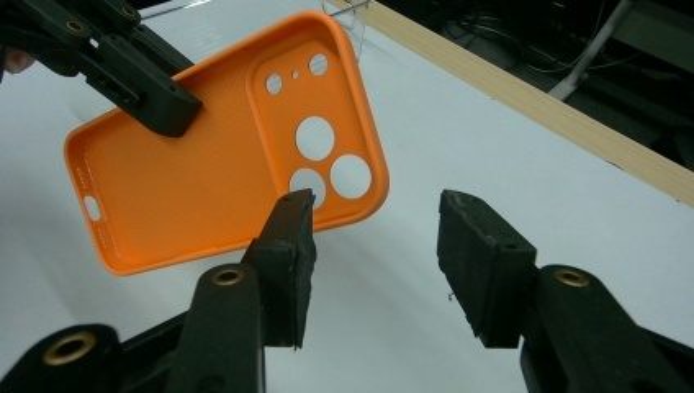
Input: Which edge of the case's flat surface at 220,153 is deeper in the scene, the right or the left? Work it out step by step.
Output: Normal (right, down, forward): x=-0.30, y=0.21, z=-0.93
Result: Left.
